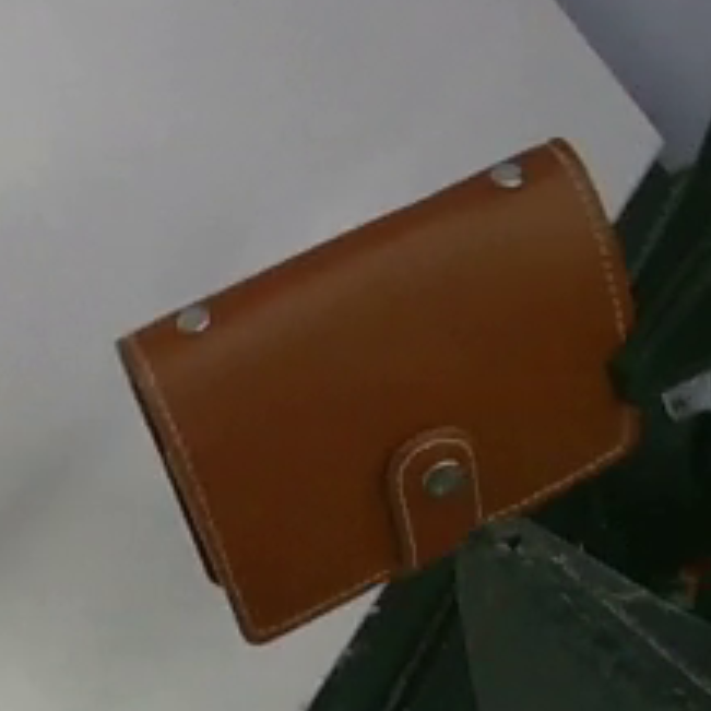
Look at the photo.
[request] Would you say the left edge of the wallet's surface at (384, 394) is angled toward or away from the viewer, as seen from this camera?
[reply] Toward the viewer.
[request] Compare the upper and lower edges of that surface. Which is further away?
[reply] The lower edge.
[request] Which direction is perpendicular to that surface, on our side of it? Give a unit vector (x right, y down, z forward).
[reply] (0.36, 0.28, -0.89)
